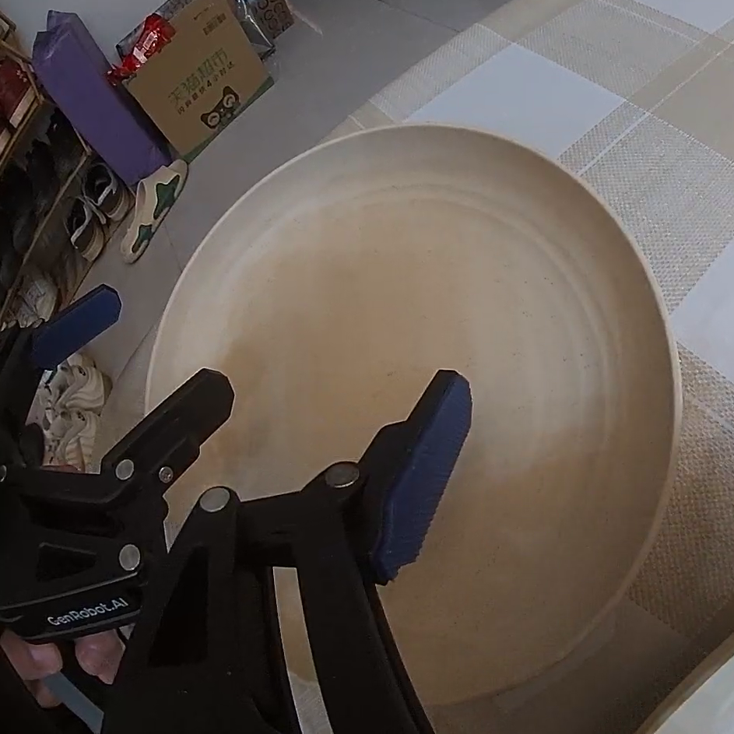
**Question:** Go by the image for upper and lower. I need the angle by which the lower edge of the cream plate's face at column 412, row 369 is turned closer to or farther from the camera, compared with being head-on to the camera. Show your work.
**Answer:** Normal (right, down, forward): (-0.45, -0.28, -0.85)
Result: closer by 17°

